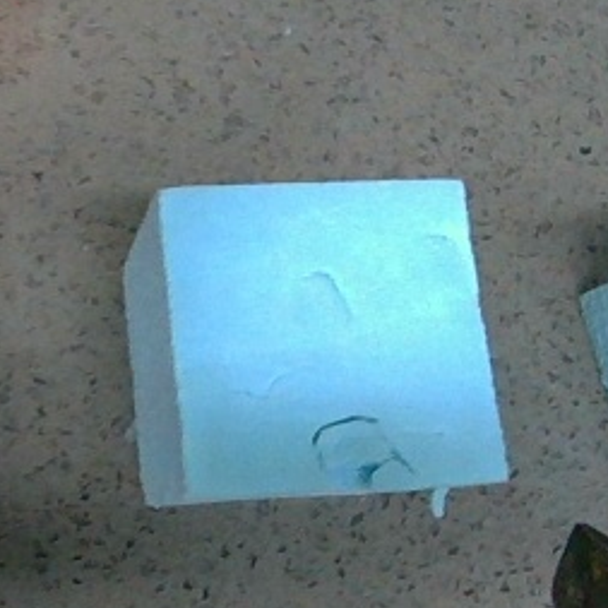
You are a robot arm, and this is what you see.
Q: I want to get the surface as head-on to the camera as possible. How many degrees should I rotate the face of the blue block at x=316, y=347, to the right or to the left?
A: Turn it 18 degrees left.
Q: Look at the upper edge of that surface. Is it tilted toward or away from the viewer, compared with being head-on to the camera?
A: Away.
